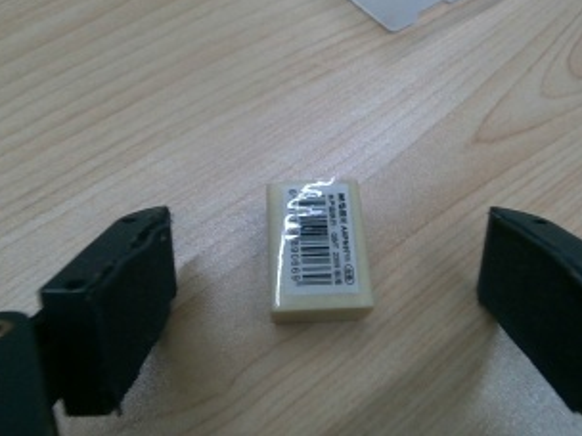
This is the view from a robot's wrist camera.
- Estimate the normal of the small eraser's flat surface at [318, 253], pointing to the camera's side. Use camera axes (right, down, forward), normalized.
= (-0.04, -0.38, -0.92)
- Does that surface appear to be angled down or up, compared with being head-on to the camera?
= up
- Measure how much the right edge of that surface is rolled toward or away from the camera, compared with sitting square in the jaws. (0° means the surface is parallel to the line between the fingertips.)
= 3° toward
